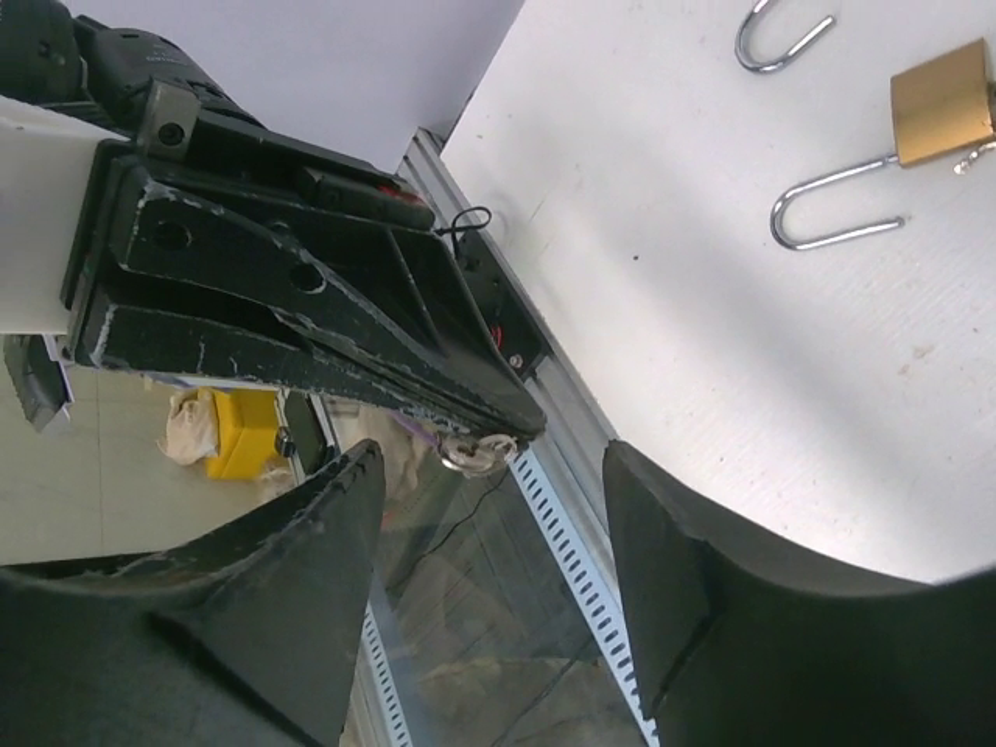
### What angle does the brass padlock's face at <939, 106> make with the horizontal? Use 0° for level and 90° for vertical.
1 degree

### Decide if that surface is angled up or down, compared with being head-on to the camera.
up

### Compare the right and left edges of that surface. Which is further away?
left

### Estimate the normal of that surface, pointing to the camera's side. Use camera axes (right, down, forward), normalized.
(-0.77, -0.09, -0.63)

